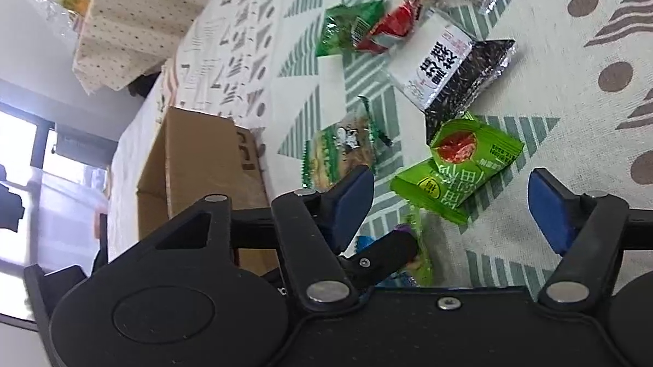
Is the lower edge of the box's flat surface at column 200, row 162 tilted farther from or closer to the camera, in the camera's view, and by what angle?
37 degrees closer

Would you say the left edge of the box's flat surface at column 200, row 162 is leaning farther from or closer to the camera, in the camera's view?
closer

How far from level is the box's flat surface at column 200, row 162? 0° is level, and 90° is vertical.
88 degrees

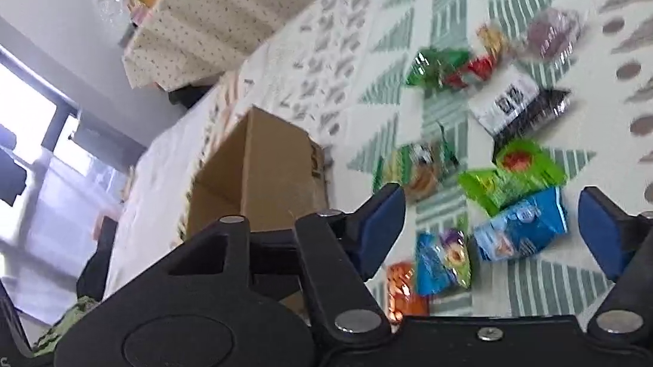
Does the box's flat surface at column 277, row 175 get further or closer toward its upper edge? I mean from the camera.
further

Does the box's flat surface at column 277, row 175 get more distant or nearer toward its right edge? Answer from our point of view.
more distant

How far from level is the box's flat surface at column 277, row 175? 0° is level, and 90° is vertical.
87 degrees

